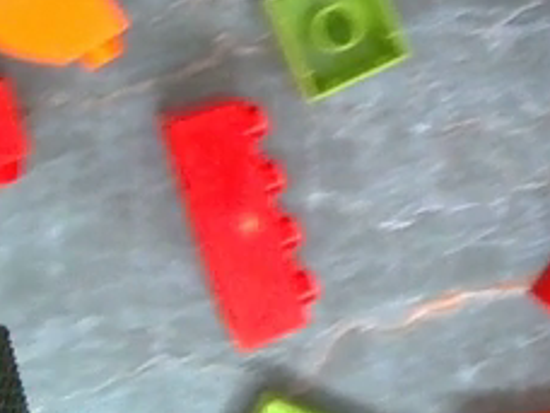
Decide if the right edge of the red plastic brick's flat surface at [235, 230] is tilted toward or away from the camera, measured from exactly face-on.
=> Away
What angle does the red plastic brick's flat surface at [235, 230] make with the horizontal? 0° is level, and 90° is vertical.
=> 2°
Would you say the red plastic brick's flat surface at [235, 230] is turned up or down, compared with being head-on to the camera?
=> Down
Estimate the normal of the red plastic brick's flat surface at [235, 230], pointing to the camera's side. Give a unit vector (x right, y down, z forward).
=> [0.19, 0.19, -0.96]
